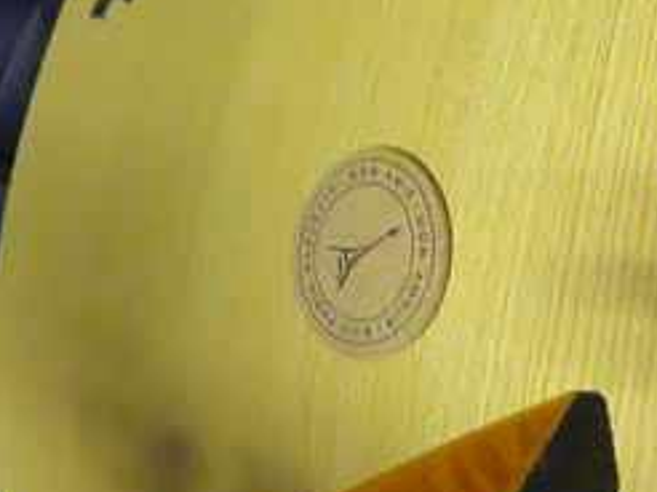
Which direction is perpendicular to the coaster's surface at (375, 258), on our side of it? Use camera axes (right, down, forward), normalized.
(-0.76, -0.14, -0.63)

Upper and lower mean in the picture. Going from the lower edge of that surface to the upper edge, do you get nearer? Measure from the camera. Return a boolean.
false

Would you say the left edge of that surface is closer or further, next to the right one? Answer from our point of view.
further

